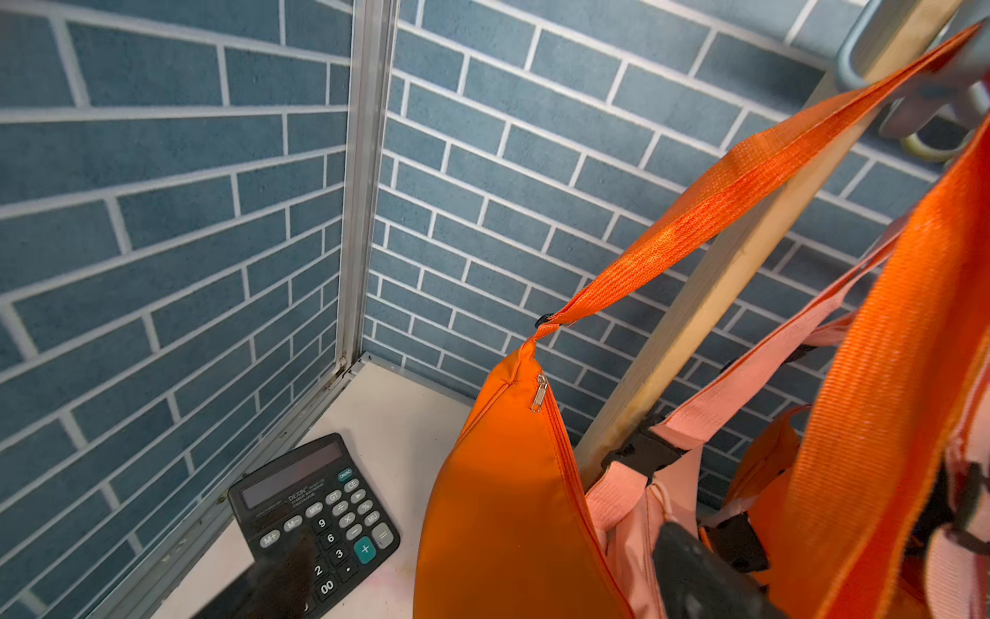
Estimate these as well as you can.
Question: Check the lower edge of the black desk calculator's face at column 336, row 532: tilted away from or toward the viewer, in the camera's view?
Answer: toward

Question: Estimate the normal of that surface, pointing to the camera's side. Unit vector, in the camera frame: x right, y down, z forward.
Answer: (0.40, -0.78, -0.48)

